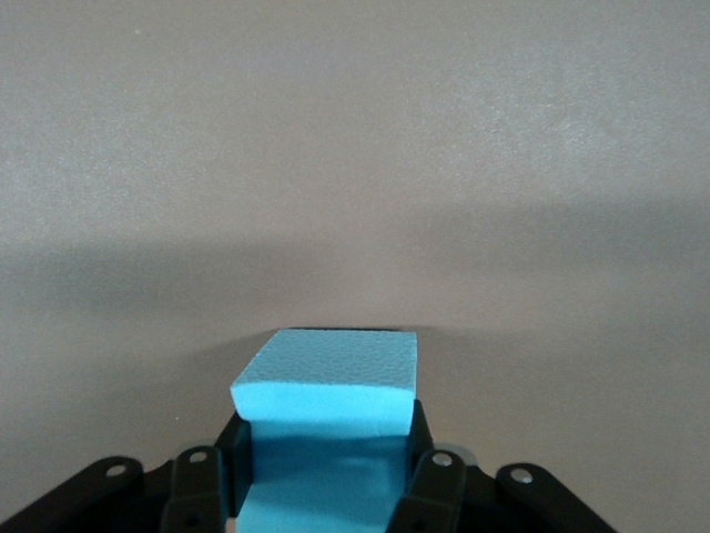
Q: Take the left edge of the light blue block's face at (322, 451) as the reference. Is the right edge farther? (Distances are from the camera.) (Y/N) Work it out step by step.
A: Normal (right, down, forward): [-0.10, 0.15, -0.98]
Result: N
